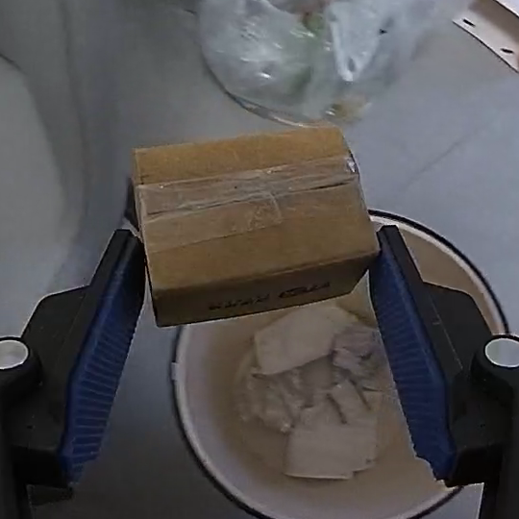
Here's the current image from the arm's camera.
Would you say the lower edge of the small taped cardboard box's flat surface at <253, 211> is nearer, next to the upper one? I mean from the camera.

Yes

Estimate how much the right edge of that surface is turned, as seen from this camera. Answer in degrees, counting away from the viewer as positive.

6

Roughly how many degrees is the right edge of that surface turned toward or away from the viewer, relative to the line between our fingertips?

Away by 5°

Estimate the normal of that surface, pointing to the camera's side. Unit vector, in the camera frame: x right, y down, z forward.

x=0.11, y=-0.29, z=-0.95

